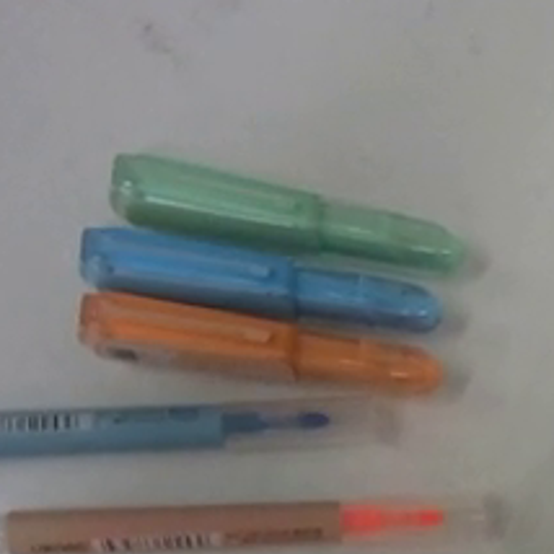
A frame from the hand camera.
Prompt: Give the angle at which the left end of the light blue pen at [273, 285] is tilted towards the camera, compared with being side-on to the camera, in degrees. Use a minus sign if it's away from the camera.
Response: 2

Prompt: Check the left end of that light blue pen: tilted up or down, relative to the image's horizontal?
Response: Up.

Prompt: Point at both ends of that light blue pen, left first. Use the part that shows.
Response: [80, 252] and [441, 314]

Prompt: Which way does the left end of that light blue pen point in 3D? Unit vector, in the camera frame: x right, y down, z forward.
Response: [-0.99, -0.13, -0.03]

